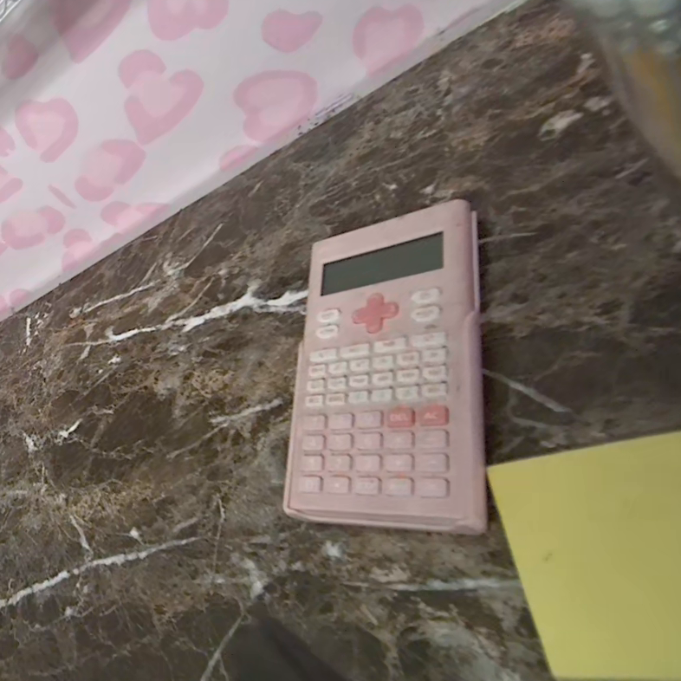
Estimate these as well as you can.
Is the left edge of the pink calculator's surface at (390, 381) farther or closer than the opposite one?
Farther
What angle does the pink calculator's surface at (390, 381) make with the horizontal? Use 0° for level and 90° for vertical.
0 deg
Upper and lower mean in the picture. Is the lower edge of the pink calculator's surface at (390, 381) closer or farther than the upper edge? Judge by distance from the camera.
Closer
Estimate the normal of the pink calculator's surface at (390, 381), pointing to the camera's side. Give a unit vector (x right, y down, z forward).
(-0.45, -0.47, -0.76)
